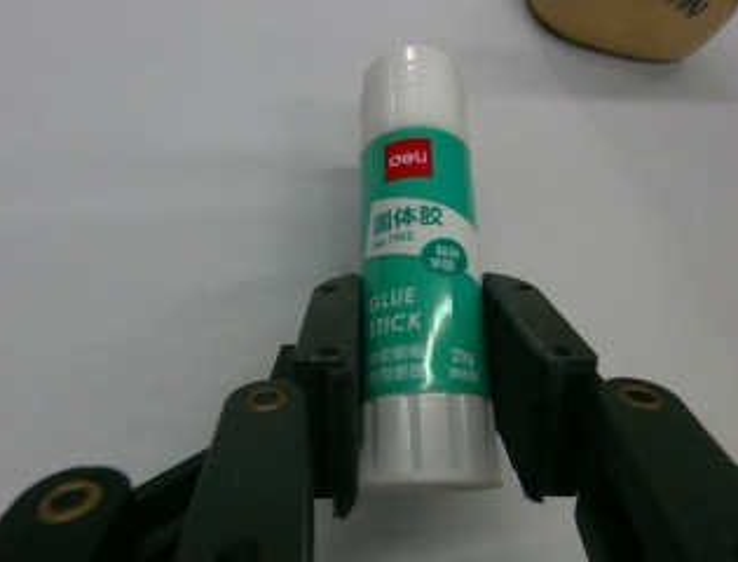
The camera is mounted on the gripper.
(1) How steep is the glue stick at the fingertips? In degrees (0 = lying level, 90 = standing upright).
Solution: 7 degrees.
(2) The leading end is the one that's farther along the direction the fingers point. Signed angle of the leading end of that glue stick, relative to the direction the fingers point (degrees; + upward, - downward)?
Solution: 52
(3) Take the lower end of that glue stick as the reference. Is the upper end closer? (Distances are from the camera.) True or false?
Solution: False.
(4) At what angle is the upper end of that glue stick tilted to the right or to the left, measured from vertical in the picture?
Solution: Left by 4 degrees.
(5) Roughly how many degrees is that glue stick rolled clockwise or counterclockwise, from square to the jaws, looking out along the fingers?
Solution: CCW by 2 degrees.
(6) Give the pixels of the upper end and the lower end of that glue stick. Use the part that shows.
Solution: 404,46 and 434,489
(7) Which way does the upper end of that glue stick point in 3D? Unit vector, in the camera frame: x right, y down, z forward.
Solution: (-0.03, -0.94, 0.35)
